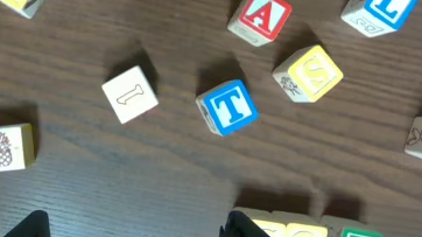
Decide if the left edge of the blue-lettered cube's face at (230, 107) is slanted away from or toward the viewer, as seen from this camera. Toward
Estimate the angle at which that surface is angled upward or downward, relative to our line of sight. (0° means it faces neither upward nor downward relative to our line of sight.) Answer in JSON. {"direction": "down", "degrees": 1}
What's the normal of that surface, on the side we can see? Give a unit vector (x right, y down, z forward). [0.24, 0.05, -0.97]
